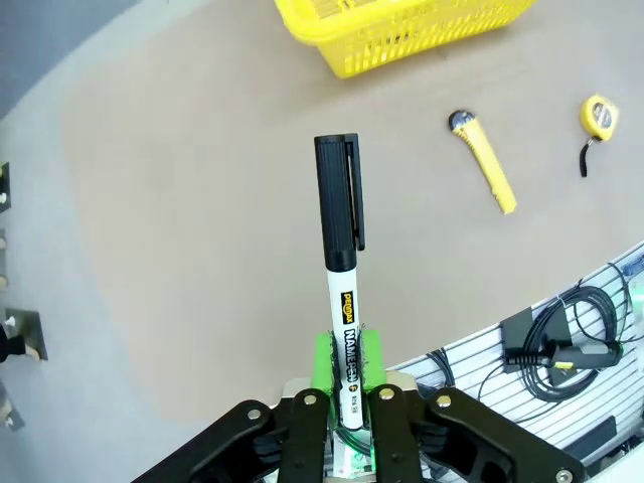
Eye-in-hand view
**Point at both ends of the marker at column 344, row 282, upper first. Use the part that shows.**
column 334, row 134 and column 352, row 429

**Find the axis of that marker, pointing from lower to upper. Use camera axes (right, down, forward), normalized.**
[-0.08, -0.96, -0.28]

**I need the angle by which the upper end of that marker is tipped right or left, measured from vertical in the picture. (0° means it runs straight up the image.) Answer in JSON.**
{"direction": "left", "degrees": 4}

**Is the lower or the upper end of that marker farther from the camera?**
the lower end

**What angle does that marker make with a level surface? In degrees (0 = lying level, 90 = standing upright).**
14°

